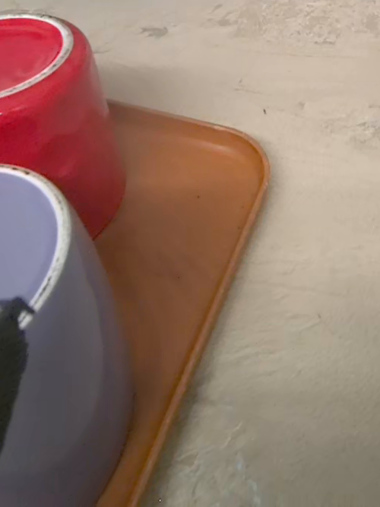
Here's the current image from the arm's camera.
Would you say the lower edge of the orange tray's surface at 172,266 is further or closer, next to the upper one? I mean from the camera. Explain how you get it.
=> Normal (right, down, forward): (-0.12, -0.59, -0.80)
Result: Closer
